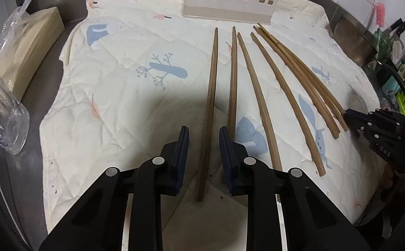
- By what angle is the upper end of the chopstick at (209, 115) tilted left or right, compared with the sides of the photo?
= 6° right
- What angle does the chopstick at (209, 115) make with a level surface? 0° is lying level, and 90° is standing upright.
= 0°
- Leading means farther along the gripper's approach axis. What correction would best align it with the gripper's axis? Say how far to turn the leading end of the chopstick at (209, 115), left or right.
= turn it 8° left
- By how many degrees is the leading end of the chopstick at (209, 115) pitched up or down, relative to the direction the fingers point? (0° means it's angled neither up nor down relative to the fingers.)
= 36° up
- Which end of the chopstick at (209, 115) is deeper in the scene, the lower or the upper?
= the upper end
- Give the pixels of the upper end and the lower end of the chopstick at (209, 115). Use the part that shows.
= (217, 27) and (199, 201)
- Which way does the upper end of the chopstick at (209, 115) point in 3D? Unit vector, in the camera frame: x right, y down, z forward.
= x=0.11, y=-0.89, z=0.44
